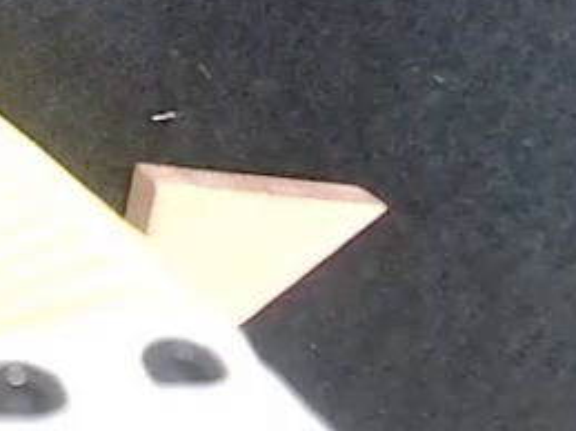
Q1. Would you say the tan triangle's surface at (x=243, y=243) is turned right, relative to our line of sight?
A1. Yes.

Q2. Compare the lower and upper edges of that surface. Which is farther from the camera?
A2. Lower.

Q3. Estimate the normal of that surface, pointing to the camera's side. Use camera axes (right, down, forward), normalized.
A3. (0.48, 0.36, -0.80)

